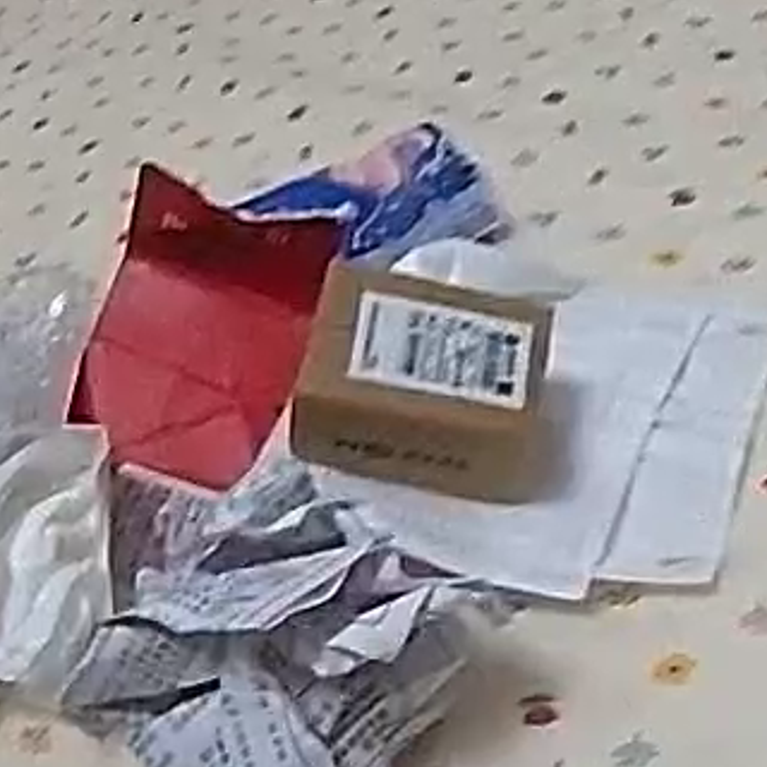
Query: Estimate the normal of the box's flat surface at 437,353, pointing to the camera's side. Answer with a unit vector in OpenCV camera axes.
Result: x=0.08, y=-0.49, z=-0.87
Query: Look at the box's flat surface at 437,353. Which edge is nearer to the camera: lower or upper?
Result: The lower edge.
